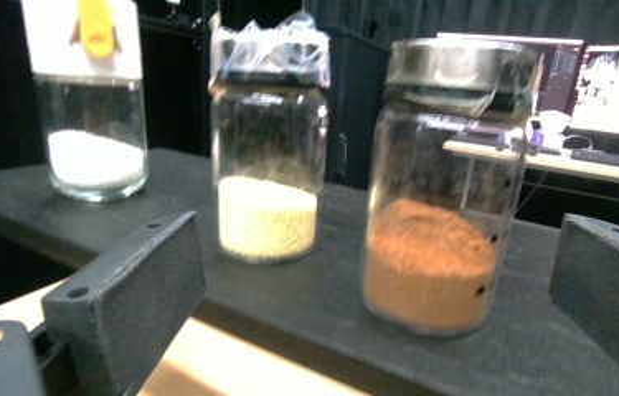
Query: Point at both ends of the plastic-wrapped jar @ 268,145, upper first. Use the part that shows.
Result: 272,19 and 264,261
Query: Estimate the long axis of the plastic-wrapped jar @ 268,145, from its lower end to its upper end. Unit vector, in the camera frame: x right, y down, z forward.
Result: x=0.06, y=-0.95, z=-0.29
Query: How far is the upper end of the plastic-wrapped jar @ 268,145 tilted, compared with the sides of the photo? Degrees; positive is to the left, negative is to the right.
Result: -2
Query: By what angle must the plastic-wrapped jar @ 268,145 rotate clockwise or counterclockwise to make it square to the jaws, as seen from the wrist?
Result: turn it 5° CCW
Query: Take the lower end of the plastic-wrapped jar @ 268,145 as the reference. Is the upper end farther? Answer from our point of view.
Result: no
